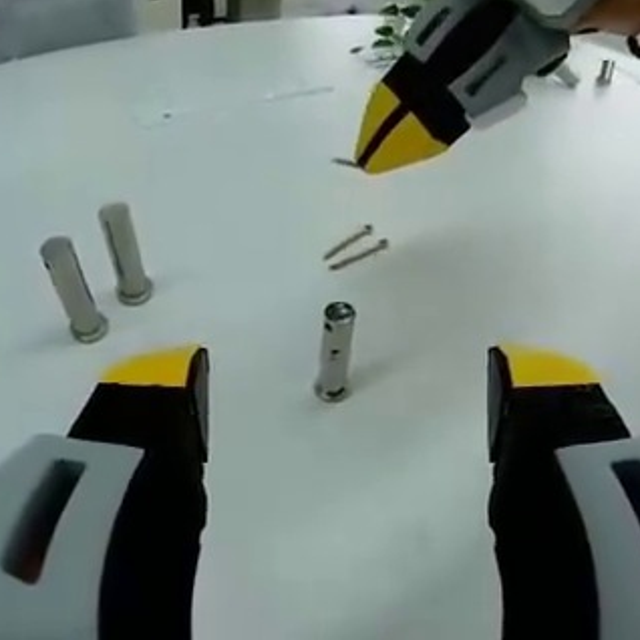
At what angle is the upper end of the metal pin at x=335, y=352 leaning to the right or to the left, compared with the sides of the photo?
7° to the right
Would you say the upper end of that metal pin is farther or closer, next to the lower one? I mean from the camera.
Closer
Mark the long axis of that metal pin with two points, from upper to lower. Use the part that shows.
x=341, y=302 and x=329, y=402
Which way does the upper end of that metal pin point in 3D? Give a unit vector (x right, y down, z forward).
[0.05, -0.66, -0.75]
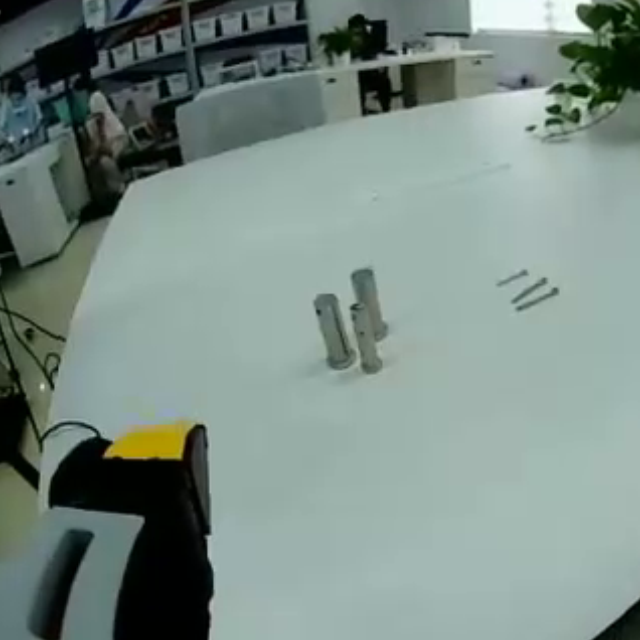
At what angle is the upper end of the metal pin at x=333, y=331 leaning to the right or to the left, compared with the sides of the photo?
15° to the left
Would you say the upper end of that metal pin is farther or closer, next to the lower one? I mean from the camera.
Closer
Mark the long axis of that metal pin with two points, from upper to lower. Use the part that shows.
x=323, y=294 and x=343, y=368
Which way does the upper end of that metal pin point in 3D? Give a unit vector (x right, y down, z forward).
[-0.22, -0.78, -0.58]
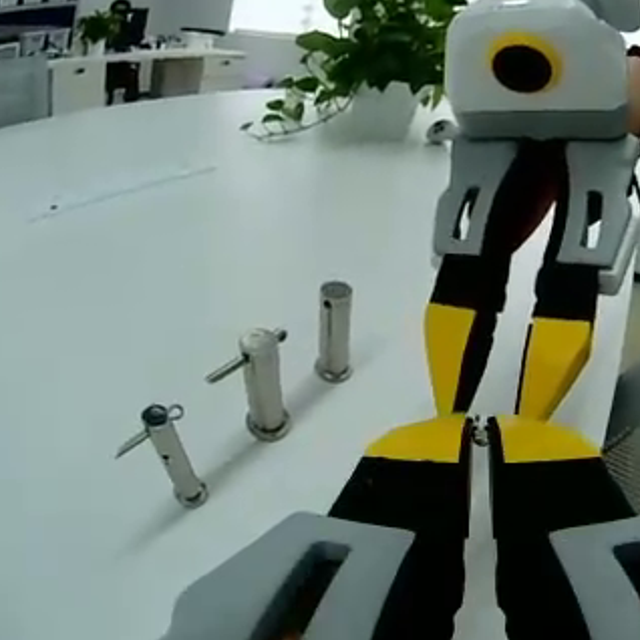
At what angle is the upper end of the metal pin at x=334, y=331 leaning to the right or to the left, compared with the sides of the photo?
3° to the right
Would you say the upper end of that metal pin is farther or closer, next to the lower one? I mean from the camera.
Closer
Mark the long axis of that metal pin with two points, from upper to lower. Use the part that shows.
x=338, y=282 and x=332, y=381
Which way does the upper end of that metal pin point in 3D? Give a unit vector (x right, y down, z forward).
[0.04, -0.79, -0.61]
